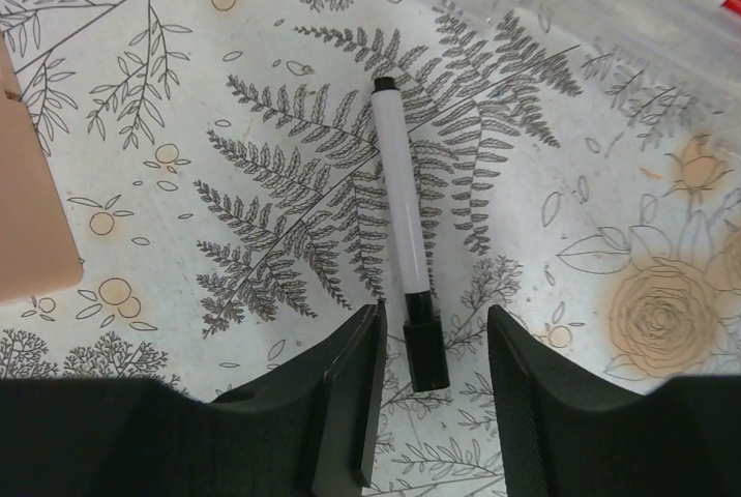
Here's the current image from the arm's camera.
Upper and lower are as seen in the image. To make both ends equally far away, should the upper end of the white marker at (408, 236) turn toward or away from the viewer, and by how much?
Turn it 1° away from the viewer
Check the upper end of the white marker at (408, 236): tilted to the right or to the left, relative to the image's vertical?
Left
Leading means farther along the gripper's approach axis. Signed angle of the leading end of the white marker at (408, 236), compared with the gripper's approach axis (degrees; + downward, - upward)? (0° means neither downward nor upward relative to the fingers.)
-44
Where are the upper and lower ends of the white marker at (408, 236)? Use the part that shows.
(383, 77) and (432, 390)
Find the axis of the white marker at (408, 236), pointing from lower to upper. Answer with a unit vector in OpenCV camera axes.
[-0.16, -0.99, -0.03]
